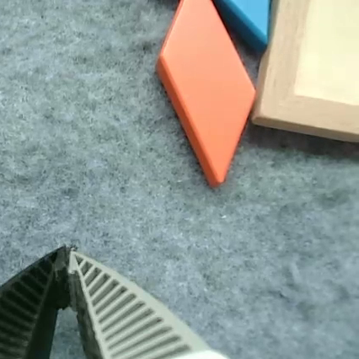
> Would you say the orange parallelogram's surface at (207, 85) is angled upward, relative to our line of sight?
Yes
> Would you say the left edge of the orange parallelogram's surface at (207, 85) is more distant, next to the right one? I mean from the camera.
No
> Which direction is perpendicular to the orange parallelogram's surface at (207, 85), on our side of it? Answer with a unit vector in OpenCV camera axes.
[0.16, -0.14, -0.98]
